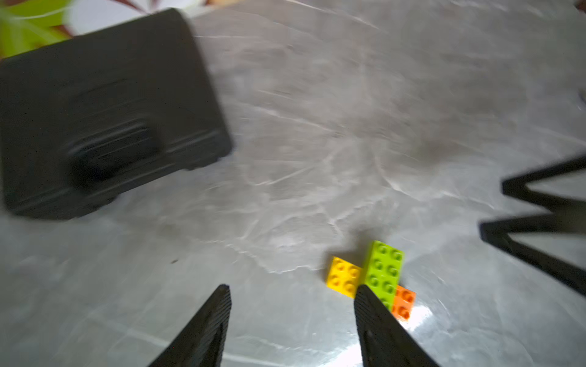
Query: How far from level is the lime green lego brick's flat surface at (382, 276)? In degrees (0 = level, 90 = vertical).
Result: 3 degrees
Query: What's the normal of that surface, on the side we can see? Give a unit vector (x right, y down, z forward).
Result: (0.05, -0.29, -0.96)
